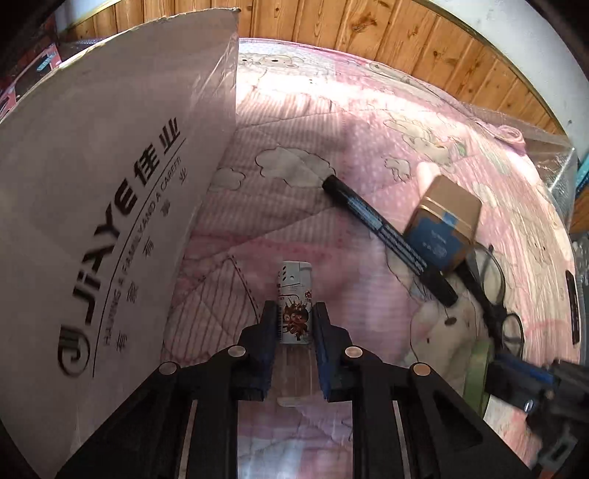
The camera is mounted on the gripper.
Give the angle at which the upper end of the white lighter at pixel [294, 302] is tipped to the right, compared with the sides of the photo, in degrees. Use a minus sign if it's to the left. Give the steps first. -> Ends: upper [294, 261]; lower [293, 344]
Result: 1
